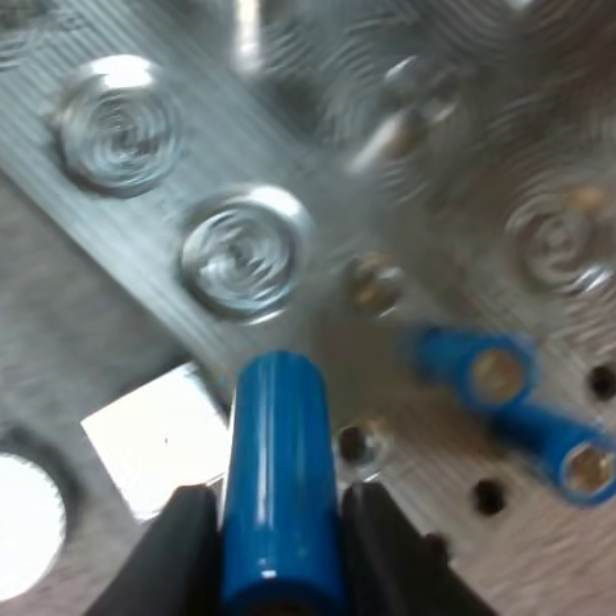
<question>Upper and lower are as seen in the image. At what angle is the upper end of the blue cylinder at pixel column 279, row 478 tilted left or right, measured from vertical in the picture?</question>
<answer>1 degree left.</answer>
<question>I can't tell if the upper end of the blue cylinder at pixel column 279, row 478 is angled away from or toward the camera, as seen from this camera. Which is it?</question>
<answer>Away from the camera.</answer>
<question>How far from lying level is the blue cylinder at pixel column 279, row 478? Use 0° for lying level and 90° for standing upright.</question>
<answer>70 degrees.</answer>
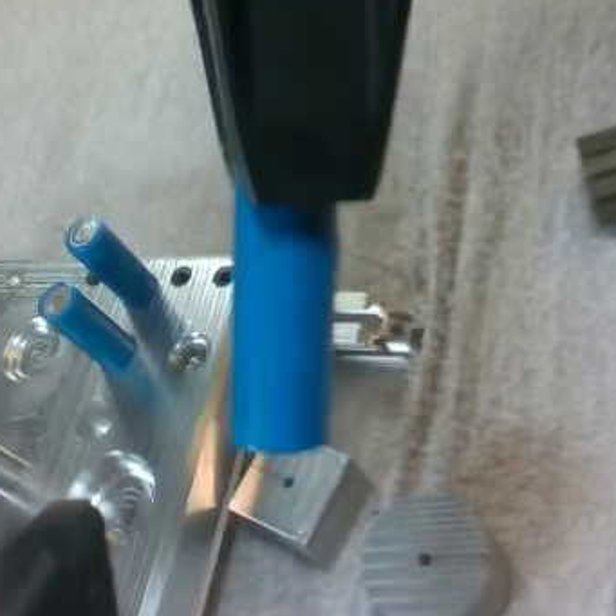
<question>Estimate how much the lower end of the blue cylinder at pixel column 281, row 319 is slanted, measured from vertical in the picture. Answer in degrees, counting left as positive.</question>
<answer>2</answer>
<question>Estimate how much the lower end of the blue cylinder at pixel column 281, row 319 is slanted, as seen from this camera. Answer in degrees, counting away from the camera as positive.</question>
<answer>16</answer>
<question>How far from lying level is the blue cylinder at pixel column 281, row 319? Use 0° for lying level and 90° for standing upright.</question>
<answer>40 degrees.</answer>
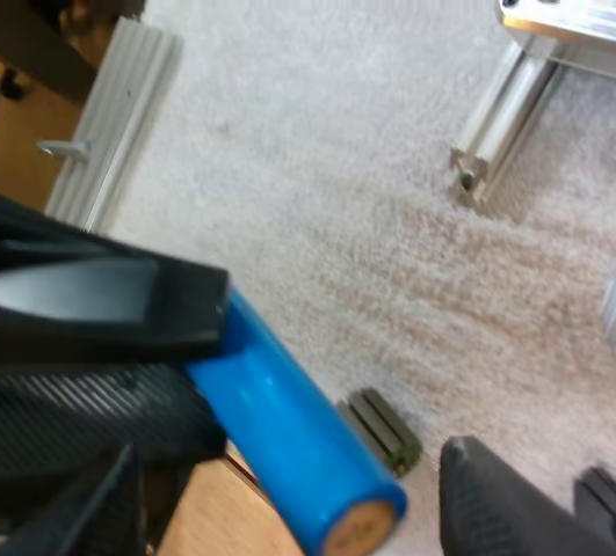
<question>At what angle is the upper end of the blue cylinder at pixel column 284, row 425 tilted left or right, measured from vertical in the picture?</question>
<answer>32 degrees left.</answer>
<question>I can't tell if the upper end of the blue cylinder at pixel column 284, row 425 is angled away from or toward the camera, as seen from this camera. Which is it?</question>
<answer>Away from the camera.</answer>
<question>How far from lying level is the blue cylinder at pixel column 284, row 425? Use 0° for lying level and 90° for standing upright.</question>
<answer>6 degrees.</answer>
